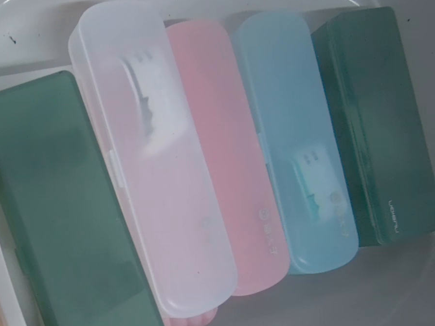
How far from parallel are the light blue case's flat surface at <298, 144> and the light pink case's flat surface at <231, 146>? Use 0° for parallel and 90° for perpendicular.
2°
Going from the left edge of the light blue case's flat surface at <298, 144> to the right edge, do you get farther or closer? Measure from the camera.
Farther
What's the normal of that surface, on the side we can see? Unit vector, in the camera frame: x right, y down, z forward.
x=0.68, y=-0.24, z=-0.70
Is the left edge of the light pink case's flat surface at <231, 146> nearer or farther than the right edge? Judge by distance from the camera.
Nearer
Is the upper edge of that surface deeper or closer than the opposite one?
Deeper
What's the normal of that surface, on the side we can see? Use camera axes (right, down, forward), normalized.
x=0.68, y=-0.26, z=-0.68
